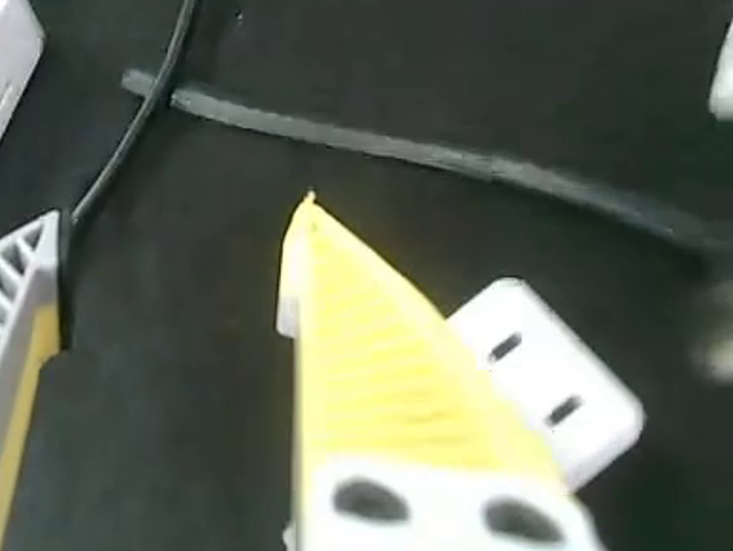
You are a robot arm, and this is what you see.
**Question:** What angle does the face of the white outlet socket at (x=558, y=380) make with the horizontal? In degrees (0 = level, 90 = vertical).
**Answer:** 4°

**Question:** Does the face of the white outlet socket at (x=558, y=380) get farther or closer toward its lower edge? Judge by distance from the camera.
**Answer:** closer

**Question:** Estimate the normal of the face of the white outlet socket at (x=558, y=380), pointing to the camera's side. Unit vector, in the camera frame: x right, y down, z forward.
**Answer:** (0.06, -0.34, -0.94)

